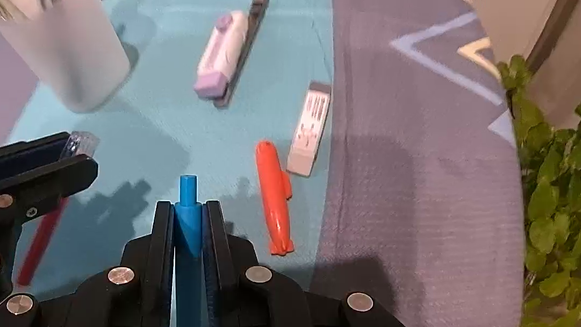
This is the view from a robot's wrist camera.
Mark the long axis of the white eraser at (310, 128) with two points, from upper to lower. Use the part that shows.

(321, 82) and (297, 174)

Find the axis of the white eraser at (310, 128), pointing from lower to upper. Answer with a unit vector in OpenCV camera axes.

(0.27, -0.88, 0.40)

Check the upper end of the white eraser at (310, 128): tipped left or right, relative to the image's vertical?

Right.

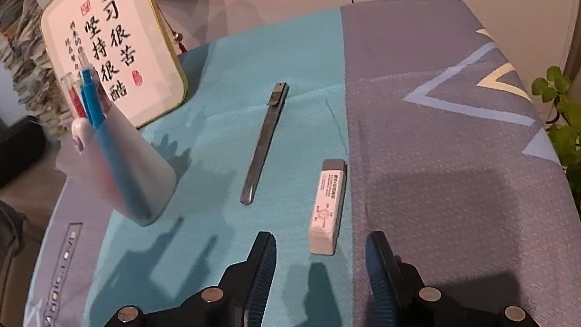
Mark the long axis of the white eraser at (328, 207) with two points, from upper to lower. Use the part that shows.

(336, 158) and (319, 255)

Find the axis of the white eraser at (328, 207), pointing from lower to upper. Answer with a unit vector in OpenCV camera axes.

(0.22, -0.84, 0.50)

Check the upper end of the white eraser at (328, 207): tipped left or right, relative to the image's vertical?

Right.

